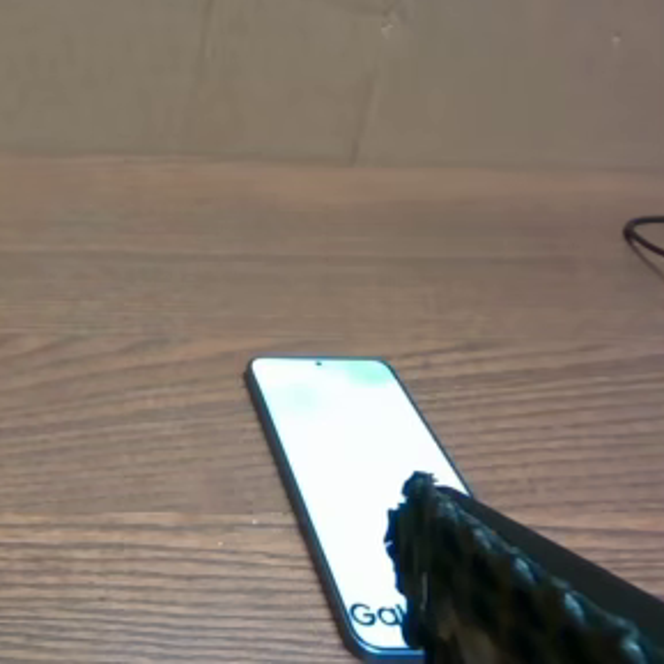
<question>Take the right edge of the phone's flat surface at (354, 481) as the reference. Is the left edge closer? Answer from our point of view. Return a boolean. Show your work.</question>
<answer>Normal (right, down, forward): (0.23, -0.79, -0.57)
Result: True</answer>
